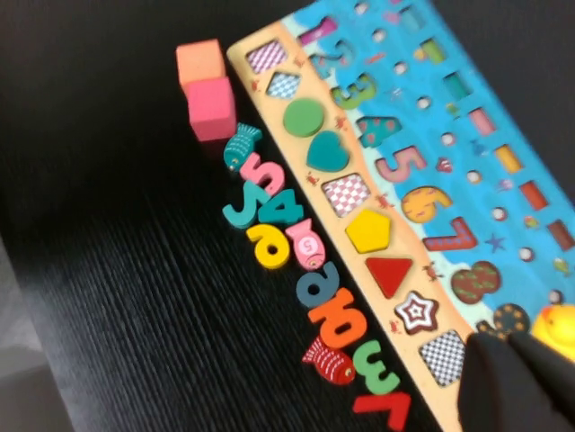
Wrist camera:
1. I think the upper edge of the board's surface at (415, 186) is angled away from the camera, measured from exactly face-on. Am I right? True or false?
true
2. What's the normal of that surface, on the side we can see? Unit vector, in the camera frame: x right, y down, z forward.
[-0.01, -0.34, -0.94]
